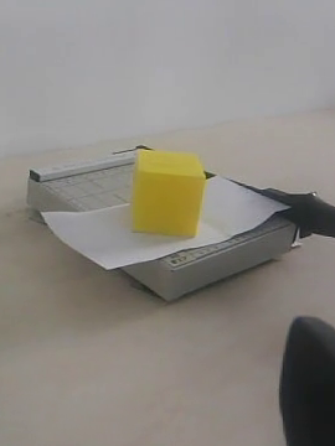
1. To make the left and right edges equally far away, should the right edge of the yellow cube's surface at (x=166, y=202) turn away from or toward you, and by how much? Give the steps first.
Normal (right, down, forward): x=0.09, y=0.45, z=-0.89
Result: Turn it 5 deg toward me
